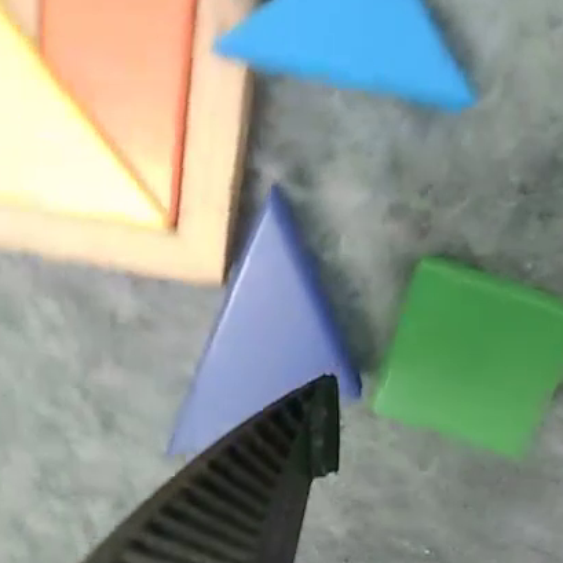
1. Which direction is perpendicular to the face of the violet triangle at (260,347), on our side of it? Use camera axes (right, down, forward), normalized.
x=-0.18, y=0.32, z=-0.93
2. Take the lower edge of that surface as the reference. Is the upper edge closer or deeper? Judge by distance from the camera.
closer
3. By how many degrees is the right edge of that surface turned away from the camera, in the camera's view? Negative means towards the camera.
-13
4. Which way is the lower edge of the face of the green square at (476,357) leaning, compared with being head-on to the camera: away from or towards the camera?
away
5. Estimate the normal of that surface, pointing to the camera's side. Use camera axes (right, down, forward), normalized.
x=-0.19, y=0.30, z=-0.94
